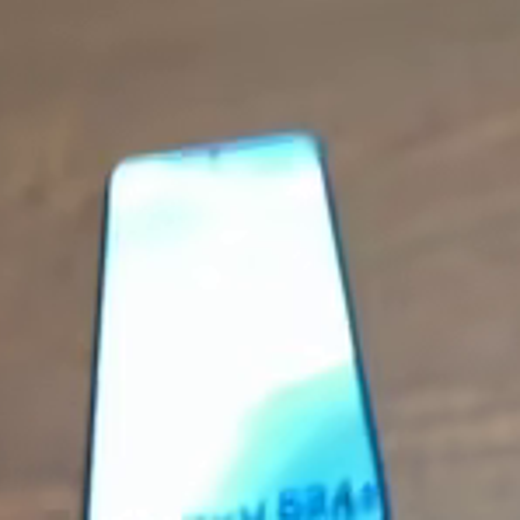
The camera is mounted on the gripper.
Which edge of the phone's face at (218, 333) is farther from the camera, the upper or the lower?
the upper edge
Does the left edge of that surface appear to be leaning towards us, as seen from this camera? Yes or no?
no
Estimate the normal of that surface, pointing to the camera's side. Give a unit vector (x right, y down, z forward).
x=-0.14, y=-0.70, z=-0.70
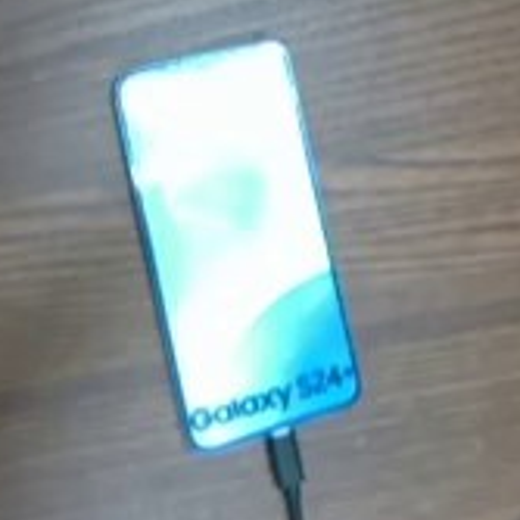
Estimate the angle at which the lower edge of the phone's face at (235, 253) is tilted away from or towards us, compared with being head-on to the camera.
5 degrees away from us
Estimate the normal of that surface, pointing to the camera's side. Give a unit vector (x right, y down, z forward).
x=0.17, y=0.09, z=-0.98
